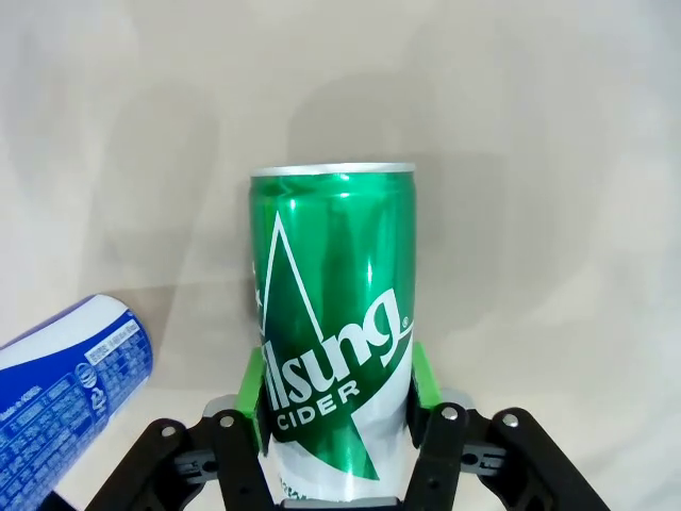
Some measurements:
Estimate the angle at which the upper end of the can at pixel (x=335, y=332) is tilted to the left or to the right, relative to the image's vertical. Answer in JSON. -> {"direction": "left", "degrees": 1}
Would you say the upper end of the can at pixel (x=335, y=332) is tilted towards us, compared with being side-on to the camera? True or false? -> true
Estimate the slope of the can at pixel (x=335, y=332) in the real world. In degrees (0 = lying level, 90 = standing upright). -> 1 degree
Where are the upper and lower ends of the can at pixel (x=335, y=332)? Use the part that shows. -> (x=332, y=163) and (x=337, y=500)
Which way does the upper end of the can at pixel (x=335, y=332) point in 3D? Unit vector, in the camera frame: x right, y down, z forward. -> (-0.01, -0.98, -0.20)
